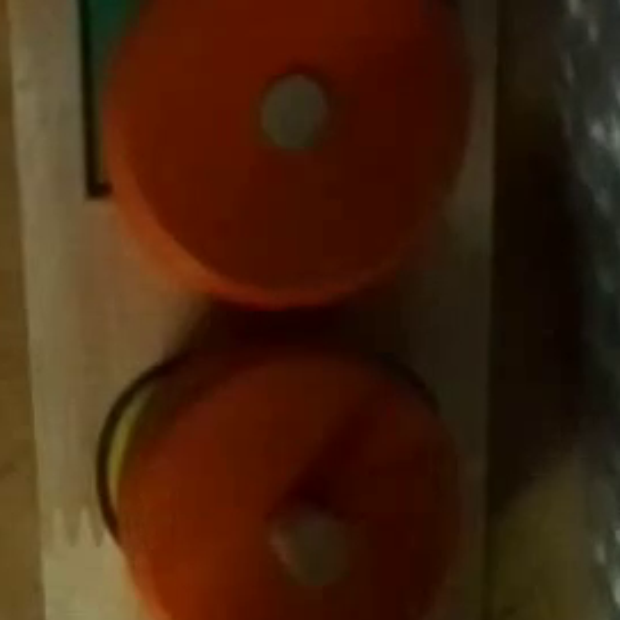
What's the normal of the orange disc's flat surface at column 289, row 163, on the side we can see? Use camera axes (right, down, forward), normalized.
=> x=0.19, y=0.06, z=-0.98
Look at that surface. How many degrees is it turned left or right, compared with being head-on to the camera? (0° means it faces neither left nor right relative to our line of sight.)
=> 10 degrees right
